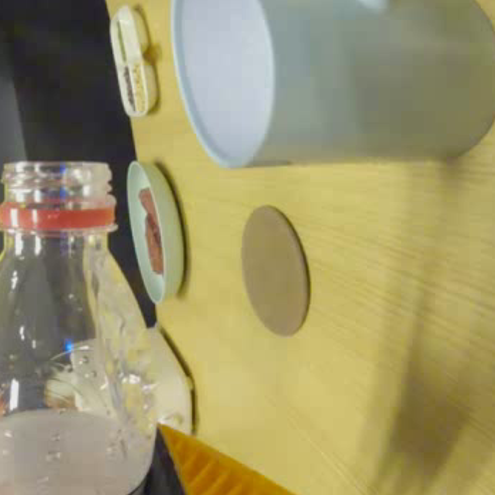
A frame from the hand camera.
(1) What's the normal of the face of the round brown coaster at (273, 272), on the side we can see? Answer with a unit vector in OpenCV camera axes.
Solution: x=-0.89, y=0.11, z=-0.44
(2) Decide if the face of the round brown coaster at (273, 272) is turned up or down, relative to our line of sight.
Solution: down
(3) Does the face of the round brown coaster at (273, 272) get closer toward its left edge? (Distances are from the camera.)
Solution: no
